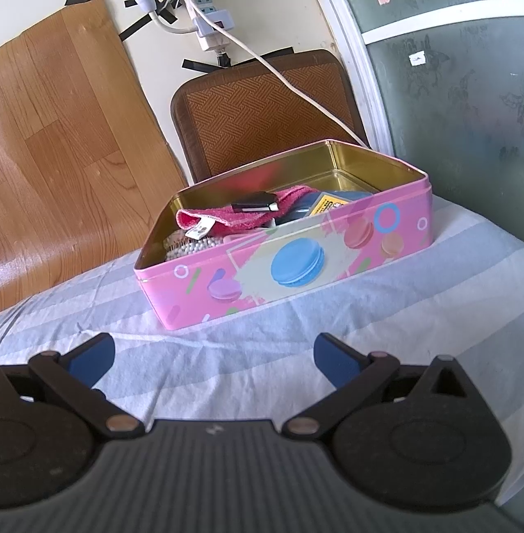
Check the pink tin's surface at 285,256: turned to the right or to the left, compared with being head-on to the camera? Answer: right
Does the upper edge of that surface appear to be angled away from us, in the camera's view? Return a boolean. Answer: false
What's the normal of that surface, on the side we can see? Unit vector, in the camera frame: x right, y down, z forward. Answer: x=0.12, y=0.46, z=-0.88
